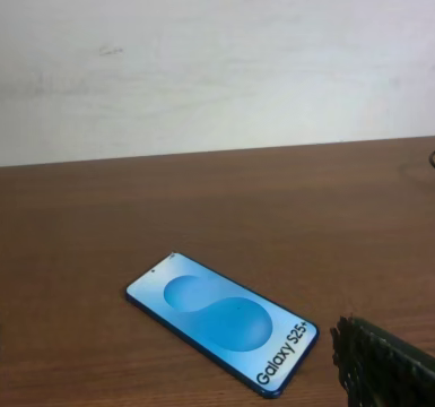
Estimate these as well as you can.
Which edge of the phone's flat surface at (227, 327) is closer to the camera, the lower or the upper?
the lower edge
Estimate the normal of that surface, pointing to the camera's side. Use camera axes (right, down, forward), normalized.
[-0.01, -0.84, -0.54]
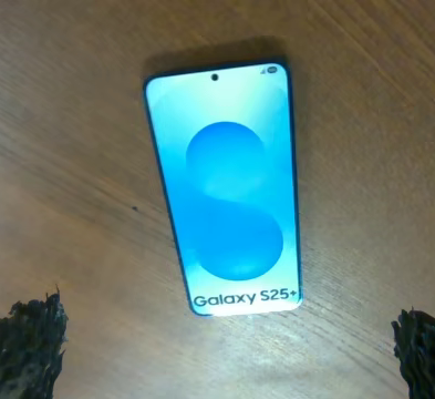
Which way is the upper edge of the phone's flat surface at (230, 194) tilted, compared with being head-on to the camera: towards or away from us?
towards us
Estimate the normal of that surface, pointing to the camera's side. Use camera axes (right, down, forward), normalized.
[-0.05, 0.41, -0.91]
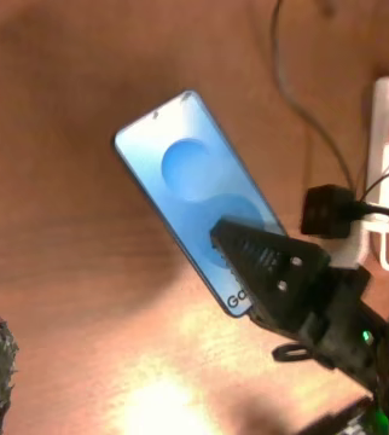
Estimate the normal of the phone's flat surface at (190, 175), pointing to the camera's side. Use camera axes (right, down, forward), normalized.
[0.25, -0.06, -0.97]
